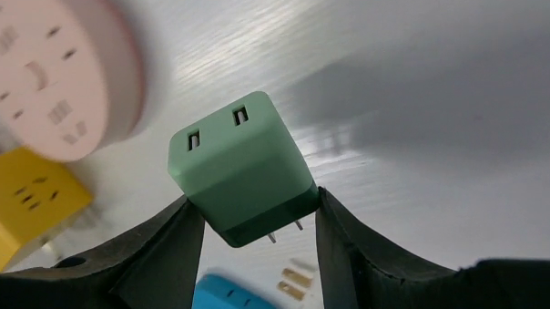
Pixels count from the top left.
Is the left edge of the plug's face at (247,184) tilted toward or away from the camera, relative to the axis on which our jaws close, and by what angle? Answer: toward the camera by 9°
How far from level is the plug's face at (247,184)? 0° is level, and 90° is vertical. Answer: 30°
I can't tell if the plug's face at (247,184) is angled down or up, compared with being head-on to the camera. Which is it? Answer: down
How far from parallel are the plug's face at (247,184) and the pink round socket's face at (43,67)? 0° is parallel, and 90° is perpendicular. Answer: 29°
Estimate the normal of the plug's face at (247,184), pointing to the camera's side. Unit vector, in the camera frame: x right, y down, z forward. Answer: (0.16, 0.54, -0.83)
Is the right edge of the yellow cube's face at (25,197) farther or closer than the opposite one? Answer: farther
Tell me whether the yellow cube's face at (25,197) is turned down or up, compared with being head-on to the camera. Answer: up
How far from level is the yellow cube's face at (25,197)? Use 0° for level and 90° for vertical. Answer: 83°
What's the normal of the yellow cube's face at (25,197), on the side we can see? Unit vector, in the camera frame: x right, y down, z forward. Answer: (0.68, -0.39, -0.62)
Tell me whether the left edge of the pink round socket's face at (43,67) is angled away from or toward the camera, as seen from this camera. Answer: away from the camera
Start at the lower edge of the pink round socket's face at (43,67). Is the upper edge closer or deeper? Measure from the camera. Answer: closer
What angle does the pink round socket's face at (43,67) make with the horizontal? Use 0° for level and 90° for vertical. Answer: 1°
